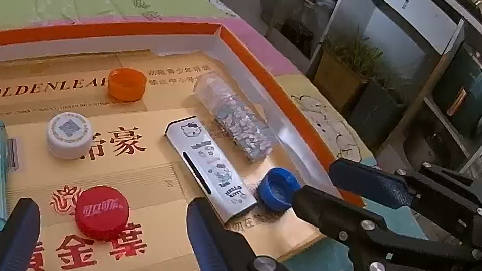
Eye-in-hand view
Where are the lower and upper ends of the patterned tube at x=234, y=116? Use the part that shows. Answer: x=269, y=154 and x=198, y=78
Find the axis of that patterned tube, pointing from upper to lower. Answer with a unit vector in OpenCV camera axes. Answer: (0.64, 0.70, -0.31)
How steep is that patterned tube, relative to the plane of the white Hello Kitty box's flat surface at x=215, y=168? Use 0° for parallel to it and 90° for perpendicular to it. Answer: 1°
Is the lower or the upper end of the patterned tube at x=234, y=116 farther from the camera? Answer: the upper end
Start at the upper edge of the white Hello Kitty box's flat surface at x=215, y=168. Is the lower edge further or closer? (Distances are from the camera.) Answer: closer
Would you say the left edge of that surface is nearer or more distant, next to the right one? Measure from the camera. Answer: nearer
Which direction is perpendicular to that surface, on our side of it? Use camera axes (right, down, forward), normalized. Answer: (0.40, -0.63, -0.66)
